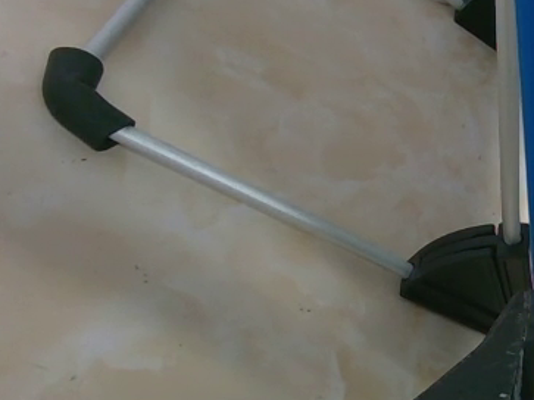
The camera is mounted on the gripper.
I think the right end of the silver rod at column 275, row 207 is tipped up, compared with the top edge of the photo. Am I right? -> no
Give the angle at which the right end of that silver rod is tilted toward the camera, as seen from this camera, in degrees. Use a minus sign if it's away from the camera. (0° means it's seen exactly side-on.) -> -7
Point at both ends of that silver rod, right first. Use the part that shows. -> column 410, row 271 and column 115, row 131
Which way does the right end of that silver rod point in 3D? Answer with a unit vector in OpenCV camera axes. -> (0.89, 0.45, 0.09)
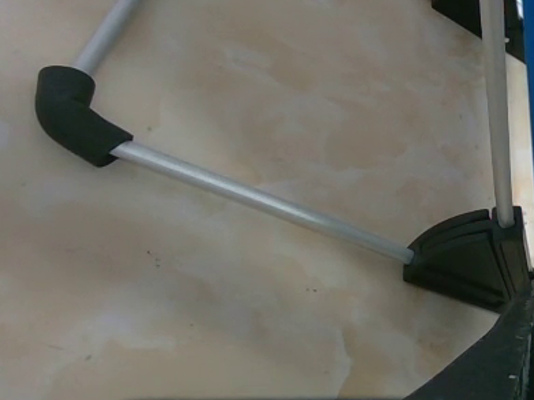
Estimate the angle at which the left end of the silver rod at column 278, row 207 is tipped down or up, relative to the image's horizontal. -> up by 20°
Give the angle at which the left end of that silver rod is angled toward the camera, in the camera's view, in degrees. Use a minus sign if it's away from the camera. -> 9
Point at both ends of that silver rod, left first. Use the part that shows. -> column 115, row 146 and column 413, row 257
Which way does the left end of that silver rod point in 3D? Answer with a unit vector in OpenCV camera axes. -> (-0.92, -0.37, -0.14)
